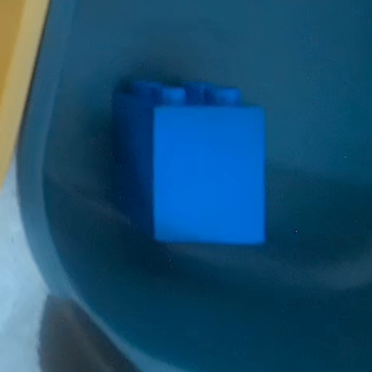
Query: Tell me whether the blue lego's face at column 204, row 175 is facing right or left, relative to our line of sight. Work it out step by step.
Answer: Normal (right, down, forward): x=0.43, y=0.25, z=-0.87
Result: Right.
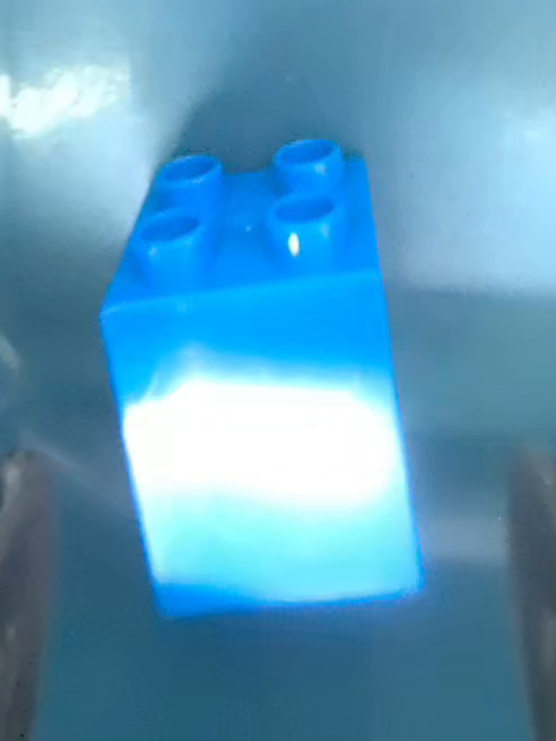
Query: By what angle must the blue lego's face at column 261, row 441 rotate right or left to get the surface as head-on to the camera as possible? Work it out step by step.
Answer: Normal (right, down, forward): x=-0.04, y=0.54, z=-0.84
Result: Turn it 4° right.
